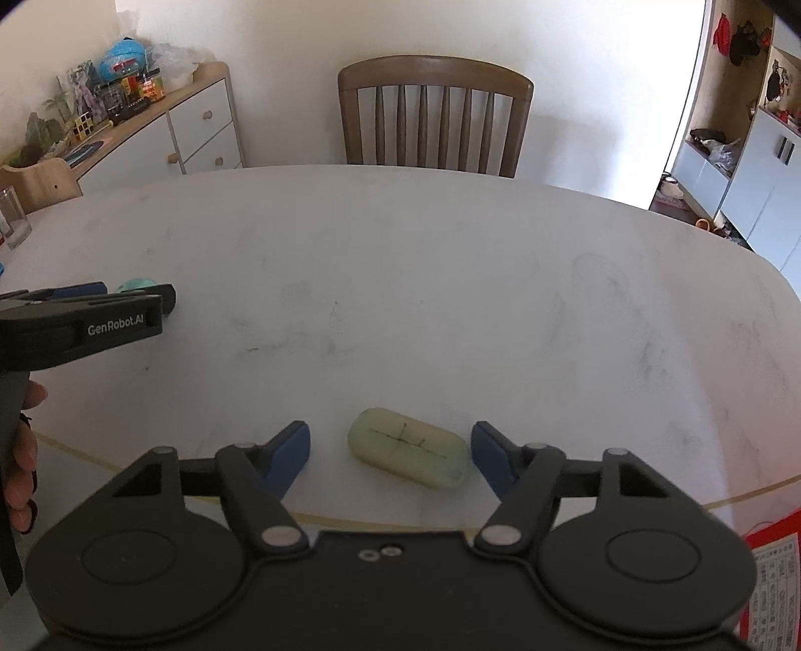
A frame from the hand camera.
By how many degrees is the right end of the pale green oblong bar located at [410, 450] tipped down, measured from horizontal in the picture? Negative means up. 21
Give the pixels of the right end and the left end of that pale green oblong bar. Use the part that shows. [469, 472] and [350, 426]
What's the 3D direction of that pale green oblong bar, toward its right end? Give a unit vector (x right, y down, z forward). [0.92, 0.32, -0.22]
